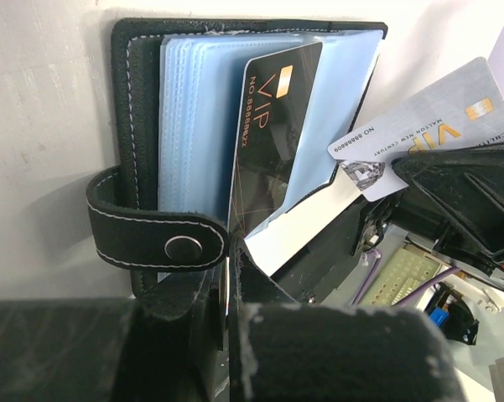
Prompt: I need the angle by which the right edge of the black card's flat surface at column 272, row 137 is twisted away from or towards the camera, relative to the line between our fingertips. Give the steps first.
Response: Normal (right, down, forward): x=0.79, y=0.45, z=-0.42
Line between the fingertips: x=1.00, y=0.01, z=0.03
Result: away by 51°

